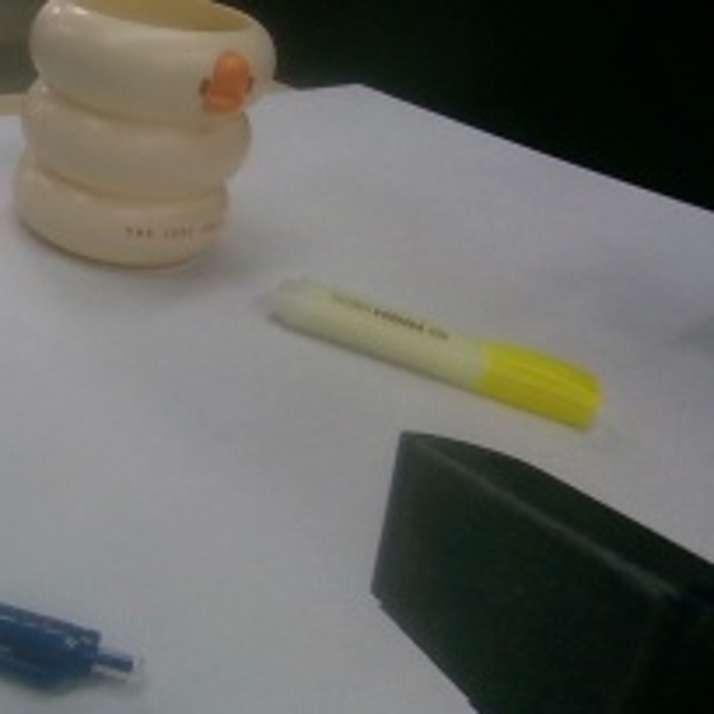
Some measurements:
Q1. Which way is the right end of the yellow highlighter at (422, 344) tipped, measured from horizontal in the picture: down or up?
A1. Down.

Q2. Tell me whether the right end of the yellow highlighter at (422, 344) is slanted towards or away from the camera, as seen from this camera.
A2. Away from the camera.

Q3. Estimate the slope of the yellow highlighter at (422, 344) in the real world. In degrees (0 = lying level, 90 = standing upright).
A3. 1 degree.

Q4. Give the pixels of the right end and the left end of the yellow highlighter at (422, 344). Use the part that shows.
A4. (597, 405) and (275, 293)

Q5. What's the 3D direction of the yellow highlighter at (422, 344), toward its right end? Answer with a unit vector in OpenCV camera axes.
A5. [0.92, 0.38, 0.09]

